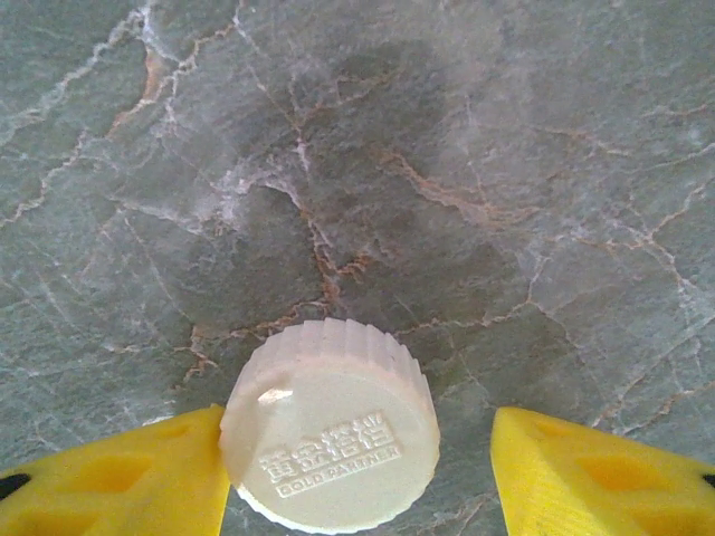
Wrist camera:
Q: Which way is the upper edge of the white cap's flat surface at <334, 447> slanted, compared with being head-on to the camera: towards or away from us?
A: Towards us
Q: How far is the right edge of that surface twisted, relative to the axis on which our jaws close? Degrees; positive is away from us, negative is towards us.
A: 0
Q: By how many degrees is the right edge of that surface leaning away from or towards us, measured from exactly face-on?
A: Towards us by 3°
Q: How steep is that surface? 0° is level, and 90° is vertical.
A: 1°
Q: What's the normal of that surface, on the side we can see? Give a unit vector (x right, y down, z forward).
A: [0.00, 0.32, -0.95]
